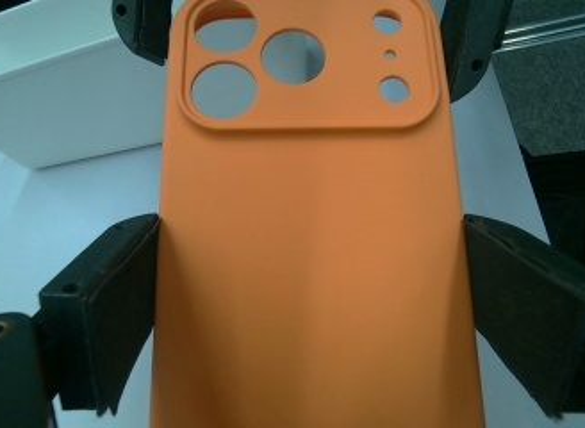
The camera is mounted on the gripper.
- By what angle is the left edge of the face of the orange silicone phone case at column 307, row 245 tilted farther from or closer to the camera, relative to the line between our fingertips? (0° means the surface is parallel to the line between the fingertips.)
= 0°
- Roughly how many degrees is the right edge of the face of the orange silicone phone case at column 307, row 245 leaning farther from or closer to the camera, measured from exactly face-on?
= 6° farther from the camera
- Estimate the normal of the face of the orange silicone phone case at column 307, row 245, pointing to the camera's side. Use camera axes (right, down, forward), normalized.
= (0.06, -0.20, -0.98)
